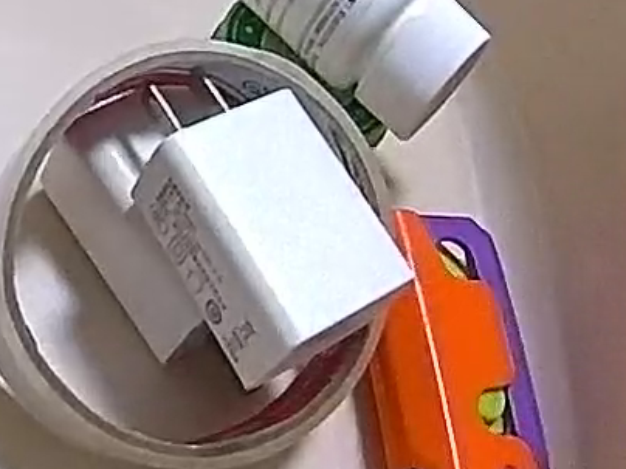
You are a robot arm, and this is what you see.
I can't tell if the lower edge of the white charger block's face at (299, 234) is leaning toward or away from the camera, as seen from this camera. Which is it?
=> Toward.
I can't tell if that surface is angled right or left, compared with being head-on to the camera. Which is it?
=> Right.
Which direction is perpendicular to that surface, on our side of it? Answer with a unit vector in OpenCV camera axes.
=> (0.40, -0.47, -0.79)
